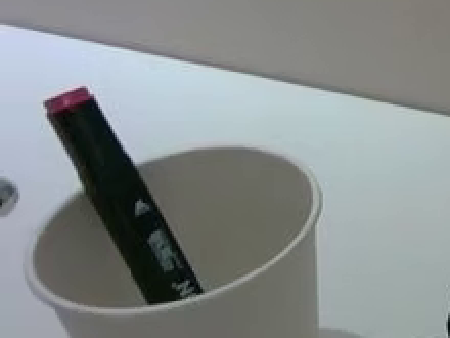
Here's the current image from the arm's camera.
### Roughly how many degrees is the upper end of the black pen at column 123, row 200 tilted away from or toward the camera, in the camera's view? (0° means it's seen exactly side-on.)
1 degree toward

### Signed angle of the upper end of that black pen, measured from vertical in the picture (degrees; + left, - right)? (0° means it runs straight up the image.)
30

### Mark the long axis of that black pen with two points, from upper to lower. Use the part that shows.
column 62, row 94 and column 182, row 303

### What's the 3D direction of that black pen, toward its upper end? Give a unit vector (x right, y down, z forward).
[-0.46, -0.89, -0.03]

